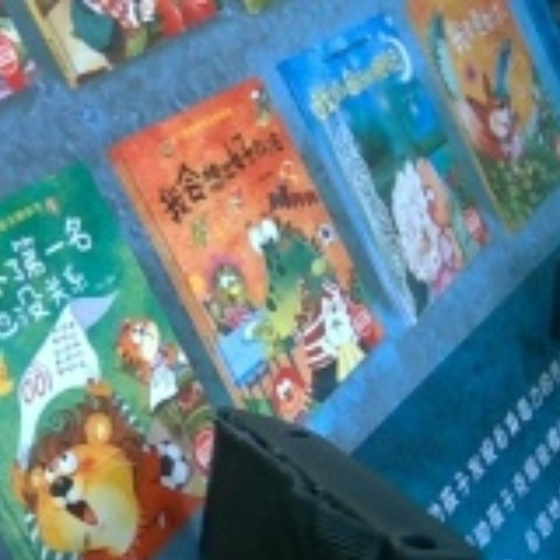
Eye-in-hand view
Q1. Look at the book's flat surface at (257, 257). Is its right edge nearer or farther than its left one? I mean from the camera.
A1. farther

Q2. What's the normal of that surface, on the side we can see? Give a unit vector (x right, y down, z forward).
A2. (0.76, -0.26, -0.60)

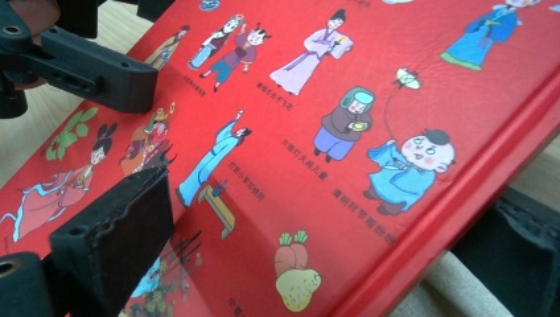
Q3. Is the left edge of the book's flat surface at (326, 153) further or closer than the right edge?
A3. further

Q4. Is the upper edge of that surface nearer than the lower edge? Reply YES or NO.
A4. NO

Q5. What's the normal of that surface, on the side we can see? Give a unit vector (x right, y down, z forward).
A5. (-0.41, -0.35, -0.84)

